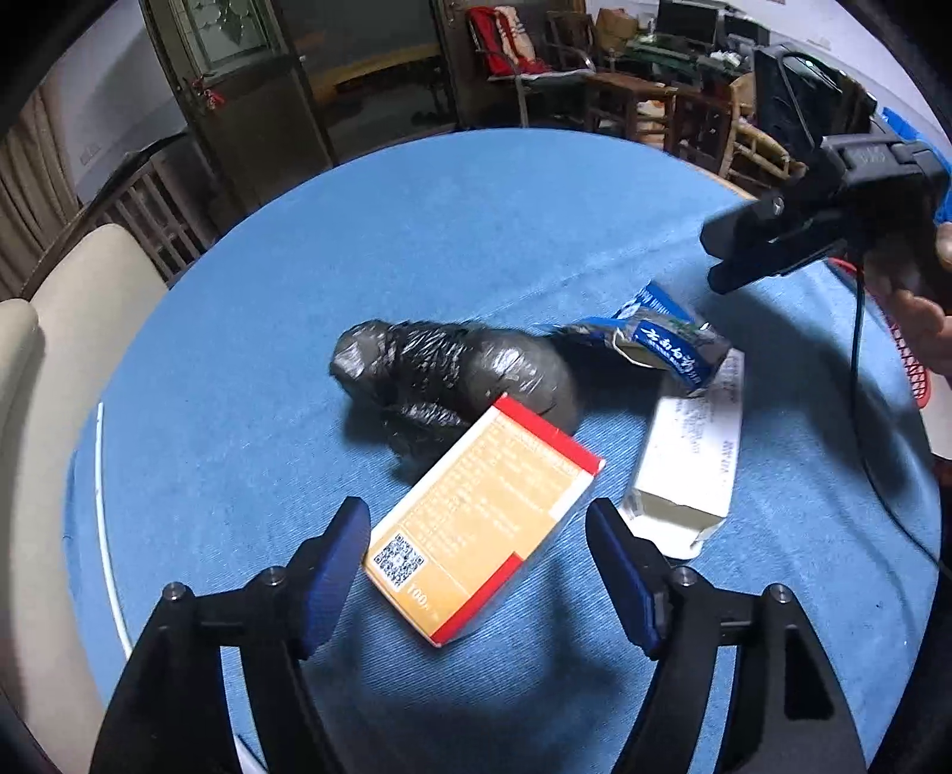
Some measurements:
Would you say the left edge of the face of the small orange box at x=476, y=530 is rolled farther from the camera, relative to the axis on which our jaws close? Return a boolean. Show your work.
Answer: Normal (right, down, forward): x=-0.22, y=-0.51, z=-0.83
Line between the fingertips: x=1.00, y=0.01, z=0.01
Result: True
